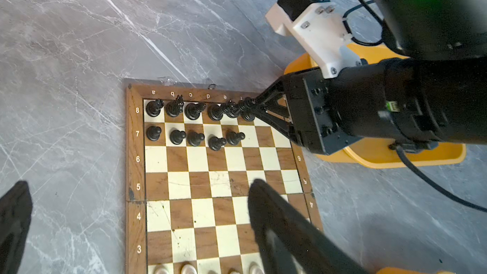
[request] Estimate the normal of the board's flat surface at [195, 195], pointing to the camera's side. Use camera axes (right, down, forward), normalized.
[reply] (0.59, -0.18, -0.79)
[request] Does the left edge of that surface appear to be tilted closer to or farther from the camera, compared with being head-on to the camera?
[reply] closer
